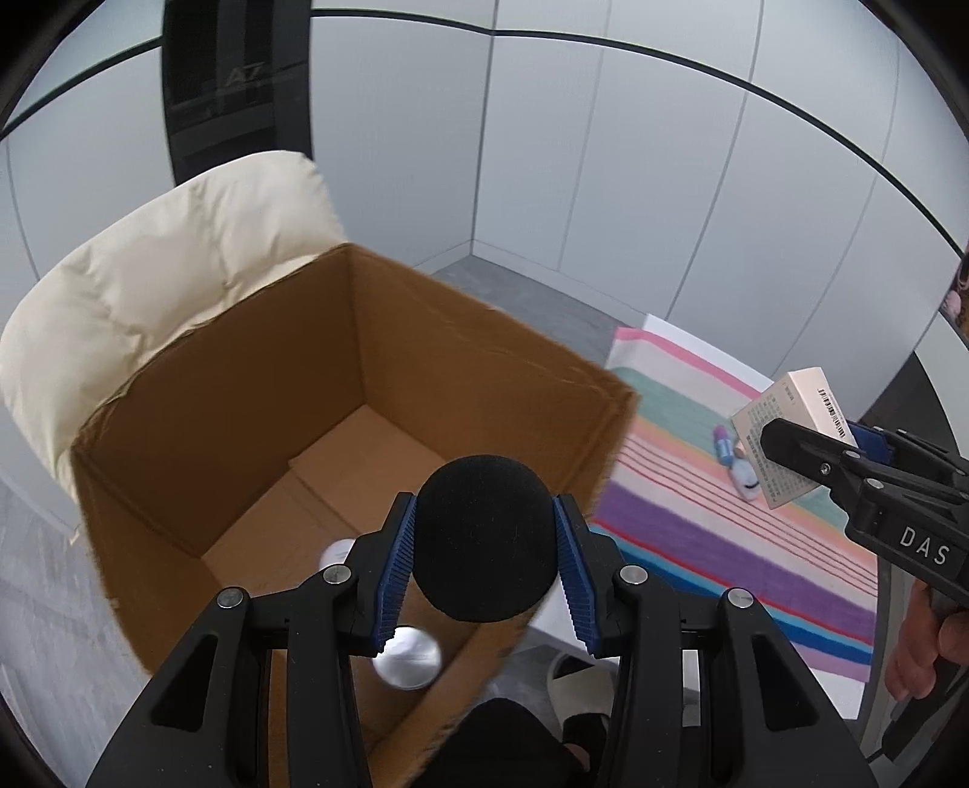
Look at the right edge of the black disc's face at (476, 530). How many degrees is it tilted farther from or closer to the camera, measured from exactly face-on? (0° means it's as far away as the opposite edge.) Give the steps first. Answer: Normal (right, down, forward): (0.07, -0.49, -0.87)
Result: farther by 3 degrees
